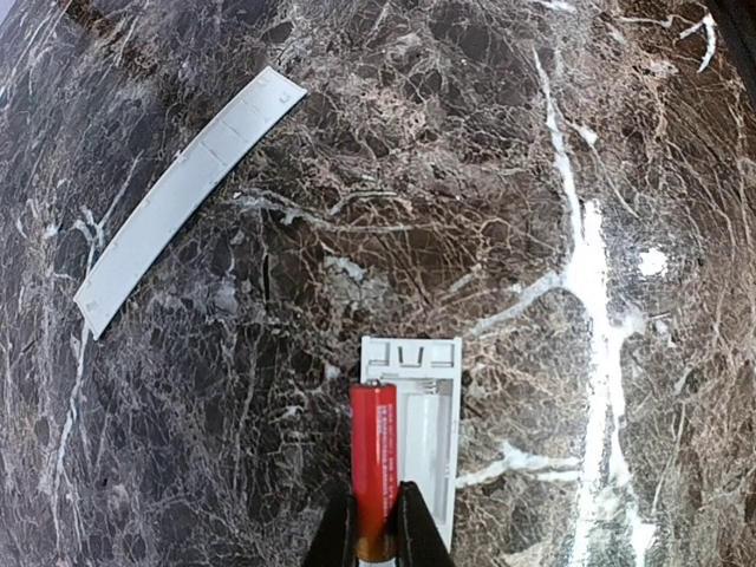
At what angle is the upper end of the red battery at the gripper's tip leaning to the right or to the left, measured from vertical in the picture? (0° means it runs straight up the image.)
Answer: 0°
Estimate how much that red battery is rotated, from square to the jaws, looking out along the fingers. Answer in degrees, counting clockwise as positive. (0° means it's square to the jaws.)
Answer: 1
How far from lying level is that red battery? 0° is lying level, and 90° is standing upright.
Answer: 1°
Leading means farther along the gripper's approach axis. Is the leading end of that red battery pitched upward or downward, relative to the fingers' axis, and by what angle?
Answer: 55° upward
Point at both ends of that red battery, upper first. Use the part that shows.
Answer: column 373, row 380 and column 374, row 561
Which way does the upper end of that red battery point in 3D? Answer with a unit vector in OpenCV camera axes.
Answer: [-0.01, -0.98, 0.20]
